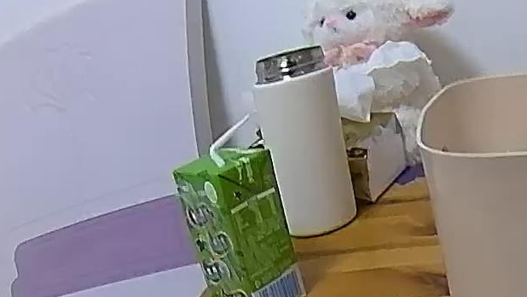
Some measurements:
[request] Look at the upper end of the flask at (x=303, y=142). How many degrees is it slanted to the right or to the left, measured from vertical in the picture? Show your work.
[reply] Ends: upper (x=283, y=51); lower (x=326, y=234)
Result: left by 13 degrees
